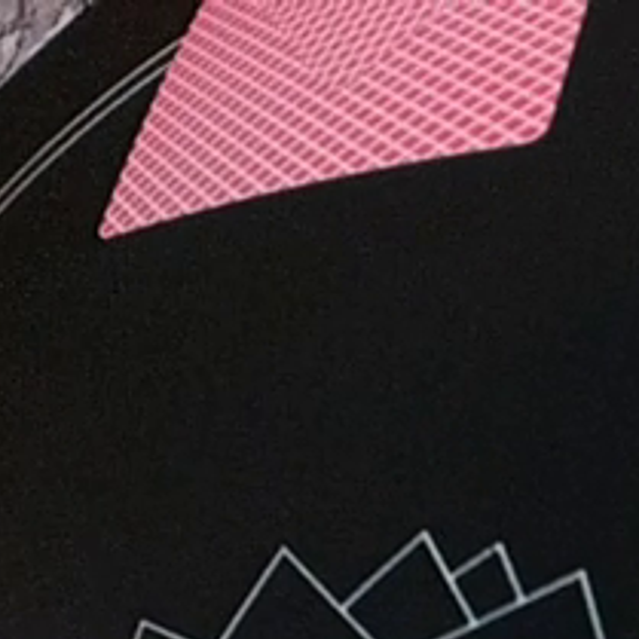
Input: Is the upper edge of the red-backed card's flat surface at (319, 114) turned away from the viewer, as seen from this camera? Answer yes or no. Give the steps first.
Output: Normal (right, down, forward): [-0.57, -0.47, -0.67]
Result: yes
